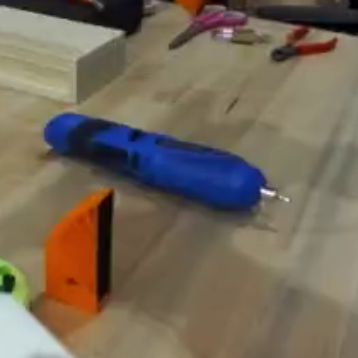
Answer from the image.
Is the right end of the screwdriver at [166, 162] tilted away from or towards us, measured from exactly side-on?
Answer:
towards
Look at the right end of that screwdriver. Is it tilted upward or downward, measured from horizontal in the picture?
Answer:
down
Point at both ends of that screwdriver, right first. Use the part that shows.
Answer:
[288, 200] and [46, 124]
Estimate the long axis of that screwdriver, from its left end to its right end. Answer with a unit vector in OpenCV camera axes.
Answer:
x=0.88, y=0.29, z=-0.37
